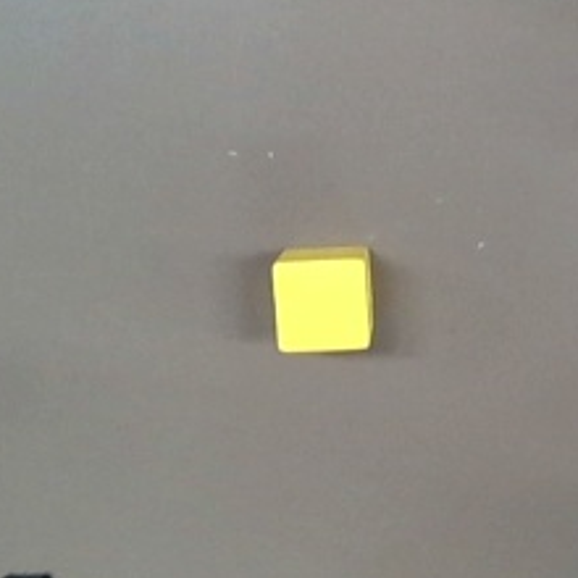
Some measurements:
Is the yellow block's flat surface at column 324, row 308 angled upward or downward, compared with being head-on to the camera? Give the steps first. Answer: Normal (right, down, forward): [-0.11, 0.17, -0.98]
Result: downward
